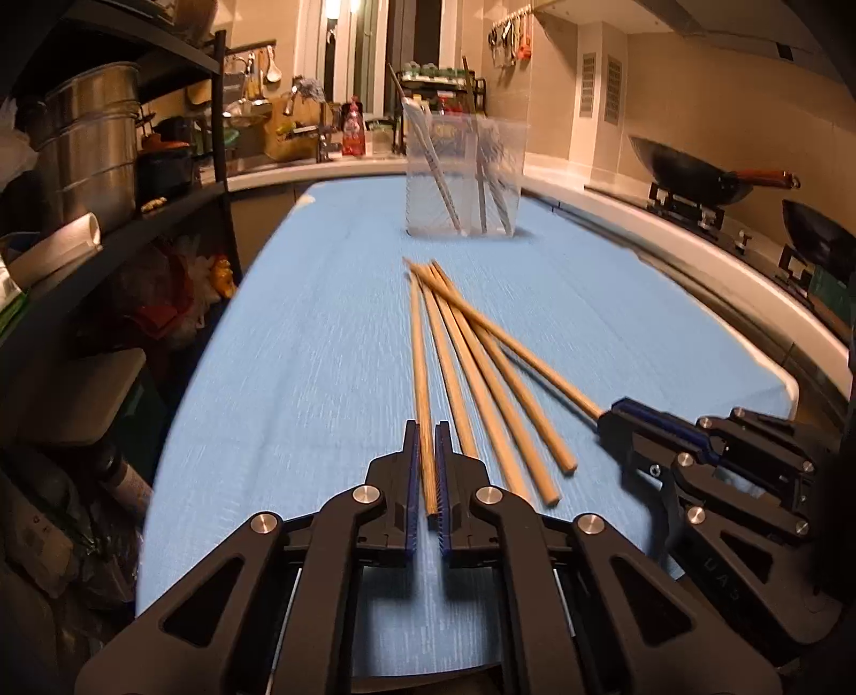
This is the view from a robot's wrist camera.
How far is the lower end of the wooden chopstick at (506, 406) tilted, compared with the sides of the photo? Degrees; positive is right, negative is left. 27
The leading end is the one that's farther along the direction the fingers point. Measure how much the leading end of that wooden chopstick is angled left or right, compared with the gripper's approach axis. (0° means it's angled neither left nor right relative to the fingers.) Left by 12°.
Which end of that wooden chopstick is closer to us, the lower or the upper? Lower.
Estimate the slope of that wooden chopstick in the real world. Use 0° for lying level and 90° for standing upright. 0°.
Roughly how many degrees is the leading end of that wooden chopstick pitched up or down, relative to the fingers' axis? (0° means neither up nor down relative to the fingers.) Up by 21°.
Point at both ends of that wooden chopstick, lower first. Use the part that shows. (554, 505) and (454, 309)
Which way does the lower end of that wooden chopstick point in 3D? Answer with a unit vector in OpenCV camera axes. [0.20, 0.58, -0.79]
